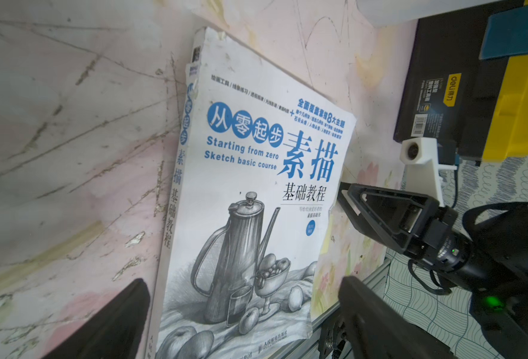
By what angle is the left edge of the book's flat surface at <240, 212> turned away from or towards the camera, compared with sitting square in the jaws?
Towards the camera by 37 deg
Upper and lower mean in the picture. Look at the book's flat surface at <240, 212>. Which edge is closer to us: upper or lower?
The upper edge
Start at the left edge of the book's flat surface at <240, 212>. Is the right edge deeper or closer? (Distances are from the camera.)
Deeper
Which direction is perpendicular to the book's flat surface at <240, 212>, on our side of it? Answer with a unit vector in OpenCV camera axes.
(0.67, 0.19, -0.72)
